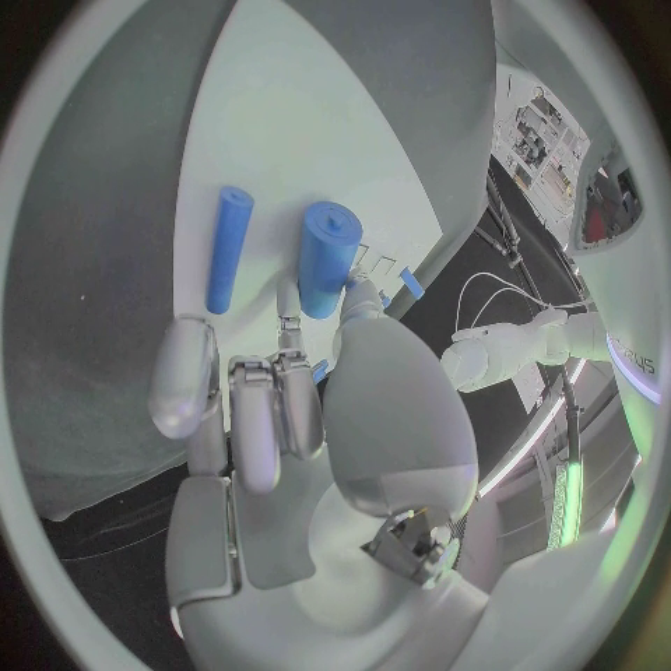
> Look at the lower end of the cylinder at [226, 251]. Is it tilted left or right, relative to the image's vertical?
Left
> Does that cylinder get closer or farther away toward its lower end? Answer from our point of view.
Farther away
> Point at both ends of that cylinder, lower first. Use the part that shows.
[217, 314] and [240, 189]
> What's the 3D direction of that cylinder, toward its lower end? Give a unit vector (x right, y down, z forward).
[-0.51, 0.63, 0.58]
